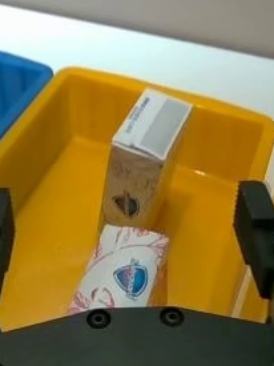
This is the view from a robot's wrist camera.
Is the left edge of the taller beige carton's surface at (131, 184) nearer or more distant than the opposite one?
more distant
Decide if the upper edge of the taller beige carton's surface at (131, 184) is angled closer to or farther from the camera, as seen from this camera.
closer
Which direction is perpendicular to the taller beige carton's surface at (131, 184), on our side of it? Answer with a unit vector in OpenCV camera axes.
x=-0.37, y=0.67, z=-0.65
